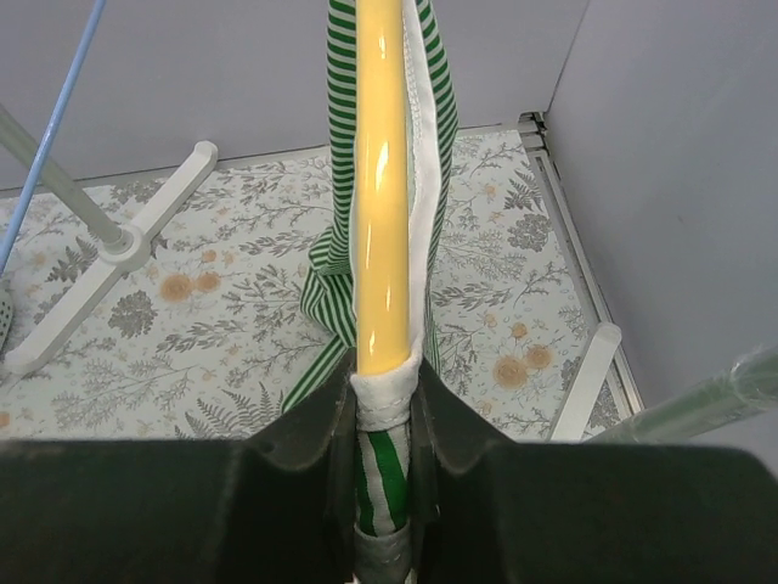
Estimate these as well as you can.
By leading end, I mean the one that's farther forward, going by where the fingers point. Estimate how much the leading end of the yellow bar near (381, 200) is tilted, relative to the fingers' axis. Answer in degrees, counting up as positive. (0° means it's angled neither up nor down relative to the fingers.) 32
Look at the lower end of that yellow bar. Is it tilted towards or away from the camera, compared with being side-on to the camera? Towards the camera
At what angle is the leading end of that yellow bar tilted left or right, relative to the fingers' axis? Left by 1 deg
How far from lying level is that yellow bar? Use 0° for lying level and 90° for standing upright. 17 deg
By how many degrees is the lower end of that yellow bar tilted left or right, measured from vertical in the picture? Right by 1 deg
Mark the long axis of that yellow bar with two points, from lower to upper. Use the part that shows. (384, 374) and (379, 0)
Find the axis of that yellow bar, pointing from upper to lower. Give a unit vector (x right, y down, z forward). [0.02, 0.99, -0.14]
